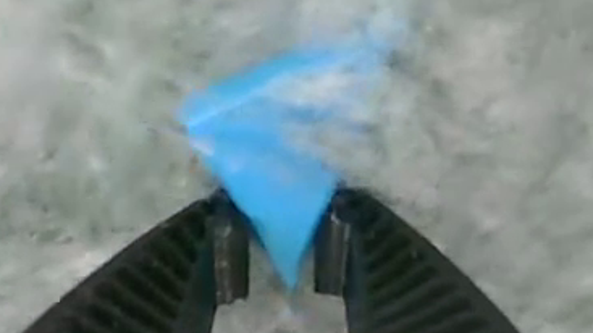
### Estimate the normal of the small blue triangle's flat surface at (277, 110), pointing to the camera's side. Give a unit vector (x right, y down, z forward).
[0.00, 0.50, -0.87]

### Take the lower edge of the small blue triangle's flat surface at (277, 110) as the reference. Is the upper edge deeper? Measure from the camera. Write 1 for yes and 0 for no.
0

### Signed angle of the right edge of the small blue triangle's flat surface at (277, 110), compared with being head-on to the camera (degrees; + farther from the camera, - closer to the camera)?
-2

